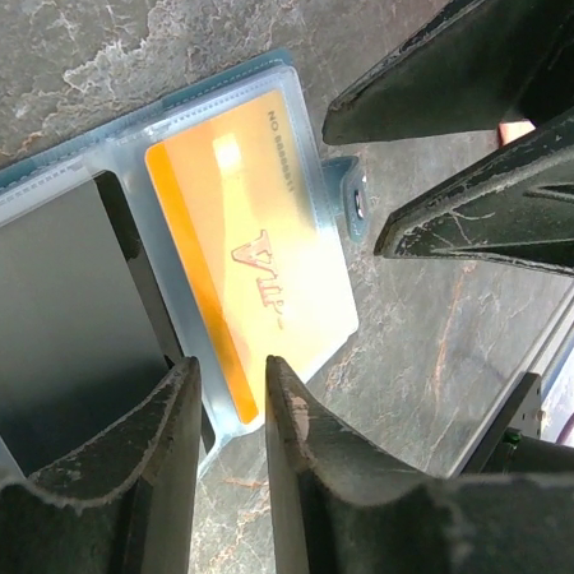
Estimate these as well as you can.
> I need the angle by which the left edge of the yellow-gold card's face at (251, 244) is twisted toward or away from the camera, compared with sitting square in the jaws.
toward by 46°
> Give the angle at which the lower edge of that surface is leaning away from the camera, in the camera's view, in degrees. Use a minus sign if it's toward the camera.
4
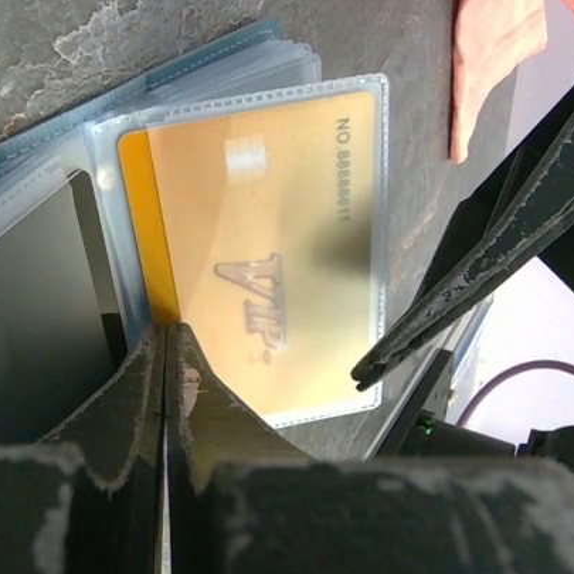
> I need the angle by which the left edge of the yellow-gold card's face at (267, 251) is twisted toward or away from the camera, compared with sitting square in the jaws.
toward by 4°
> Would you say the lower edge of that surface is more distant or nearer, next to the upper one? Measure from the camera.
more distant
